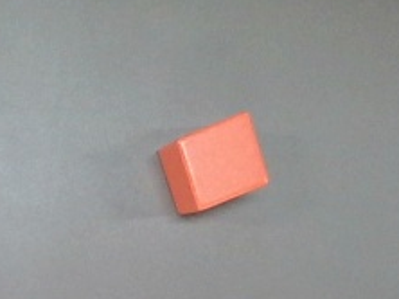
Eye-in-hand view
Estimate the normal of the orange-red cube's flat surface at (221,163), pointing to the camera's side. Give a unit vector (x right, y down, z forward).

[0.29, -0.07, -0.96]

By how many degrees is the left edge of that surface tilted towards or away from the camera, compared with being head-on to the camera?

18 degrees towards

